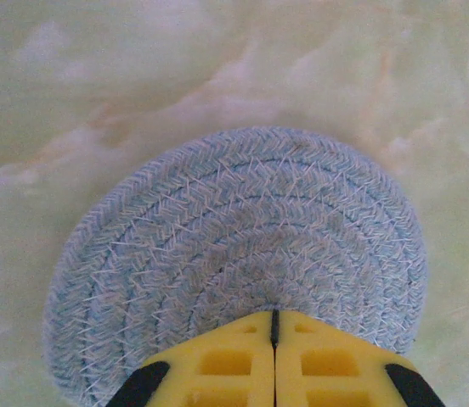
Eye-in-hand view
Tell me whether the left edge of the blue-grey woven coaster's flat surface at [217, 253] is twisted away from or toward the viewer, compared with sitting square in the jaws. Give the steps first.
Normal (right, down, forward): (0.15, 0.22, -0.96)
Line between the fingertips: (0.99, 0.01, -0.13)
Result: Toward the viewer.
